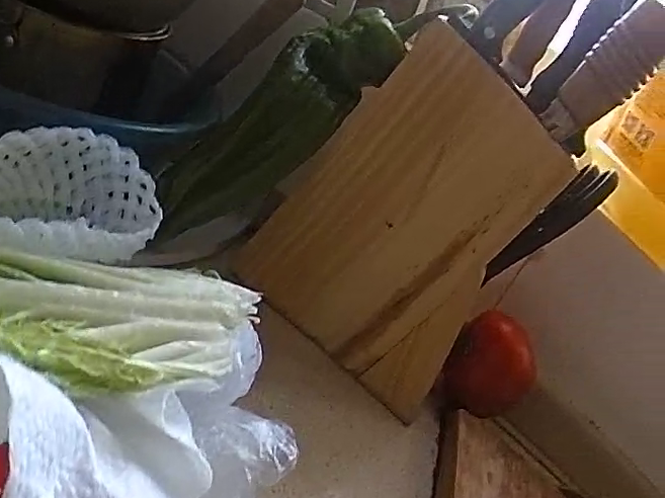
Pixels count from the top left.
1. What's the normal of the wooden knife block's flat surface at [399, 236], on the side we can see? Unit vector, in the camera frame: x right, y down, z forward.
(-0.12, 0.42, -0.90)
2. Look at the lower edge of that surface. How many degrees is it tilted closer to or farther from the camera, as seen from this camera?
24° farther
